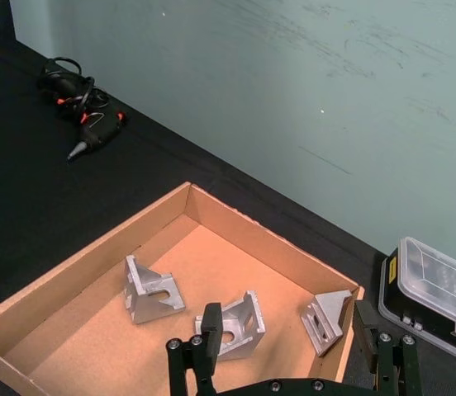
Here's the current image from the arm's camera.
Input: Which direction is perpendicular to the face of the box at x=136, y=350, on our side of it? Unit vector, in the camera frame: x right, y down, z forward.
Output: [0.27, -0.75, -0.60]
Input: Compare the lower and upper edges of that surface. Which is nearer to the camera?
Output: Lower.
